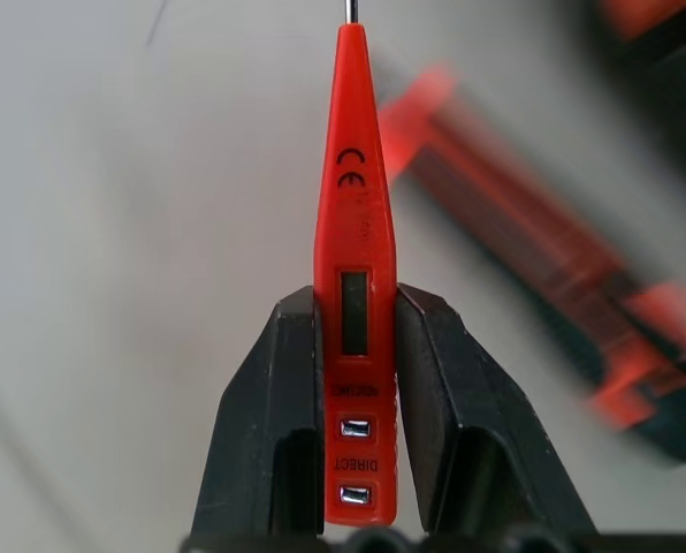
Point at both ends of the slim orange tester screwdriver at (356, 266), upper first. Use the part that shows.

(347, 0) and (363, 525)

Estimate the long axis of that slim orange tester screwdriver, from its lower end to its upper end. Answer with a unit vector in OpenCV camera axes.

[-0.03, -1.00, -0.05]

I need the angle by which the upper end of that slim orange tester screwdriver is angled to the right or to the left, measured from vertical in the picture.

2° to the left

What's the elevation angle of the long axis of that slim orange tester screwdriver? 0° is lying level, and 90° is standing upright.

10°

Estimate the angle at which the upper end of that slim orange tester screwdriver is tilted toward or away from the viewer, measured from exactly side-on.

2° toward the viewer

